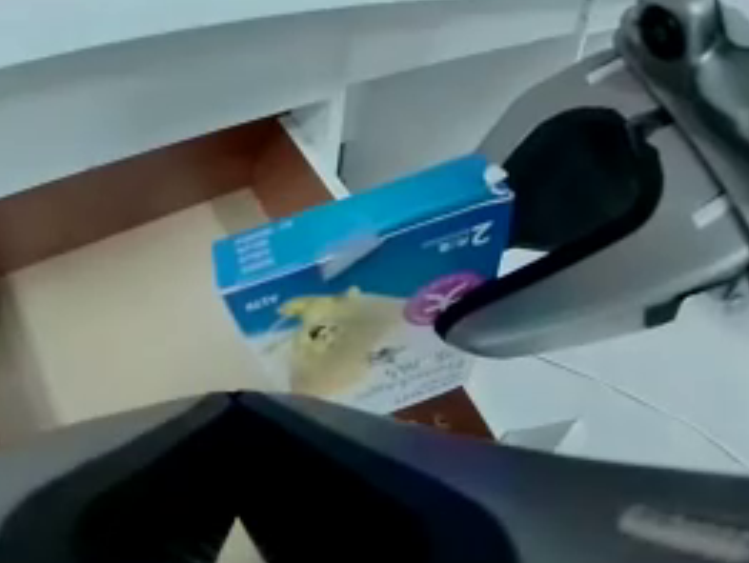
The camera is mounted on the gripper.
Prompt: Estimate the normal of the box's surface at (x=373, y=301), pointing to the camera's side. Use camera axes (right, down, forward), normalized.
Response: [0.36, 0.75, -0.56]

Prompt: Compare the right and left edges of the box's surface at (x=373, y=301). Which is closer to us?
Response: The left edge

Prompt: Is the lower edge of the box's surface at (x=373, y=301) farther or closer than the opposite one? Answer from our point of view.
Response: Farther

